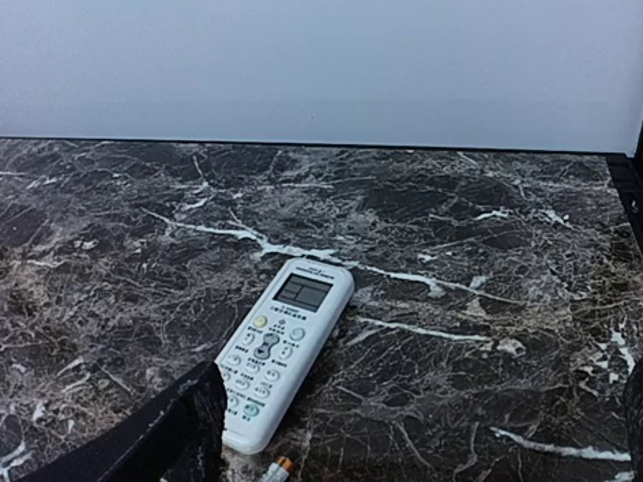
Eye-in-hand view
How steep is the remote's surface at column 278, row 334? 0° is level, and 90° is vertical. 1 degree.
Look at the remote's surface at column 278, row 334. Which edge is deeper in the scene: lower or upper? Upper.
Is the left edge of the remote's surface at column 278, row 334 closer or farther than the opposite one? Farther.
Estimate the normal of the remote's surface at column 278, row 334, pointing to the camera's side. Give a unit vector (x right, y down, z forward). [-0.14, -0.74, -0.65]
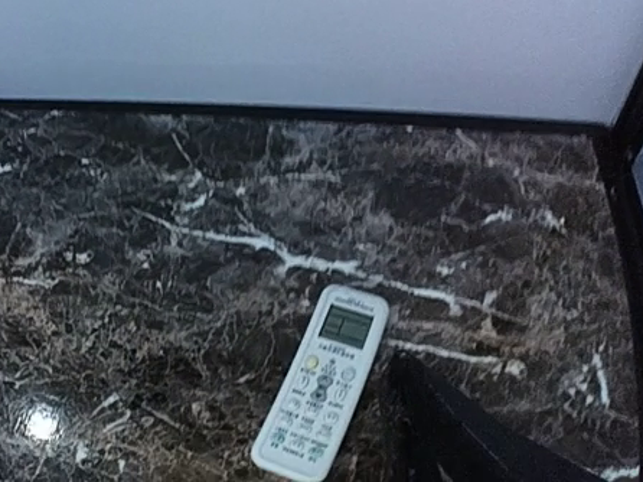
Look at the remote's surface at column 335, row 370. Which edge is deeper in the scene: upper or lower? Upper.
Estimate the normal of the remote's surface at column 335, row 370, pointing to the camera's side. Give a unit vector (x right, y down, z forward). [0.01, -0.52, -0.86]
